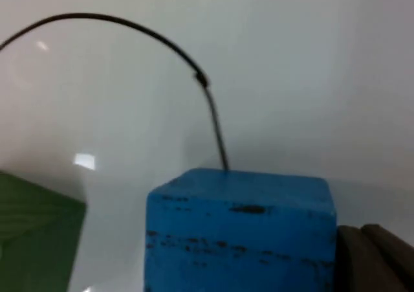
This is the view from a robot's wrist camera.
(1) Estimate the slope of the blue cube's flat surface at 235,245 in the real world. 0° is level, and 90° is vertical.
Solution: 4 degrees
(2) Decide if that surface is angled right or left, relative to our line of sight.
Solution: left
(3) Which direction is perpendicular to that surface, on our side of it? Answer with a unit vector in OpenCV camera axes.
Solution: [-0.28, -0.01, -0.96]
